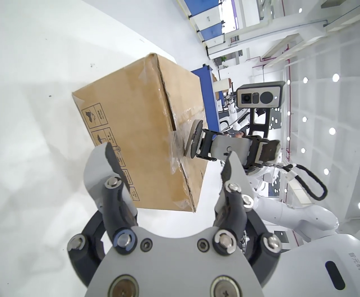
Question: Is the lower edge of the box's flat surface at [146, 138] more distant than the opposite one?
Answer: Yes.

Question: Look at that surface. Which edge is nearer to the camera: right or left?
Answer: Right.

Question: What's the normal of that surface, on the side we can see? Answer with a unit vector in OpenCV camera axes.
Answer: (-0.28, 0.37, -0.89)

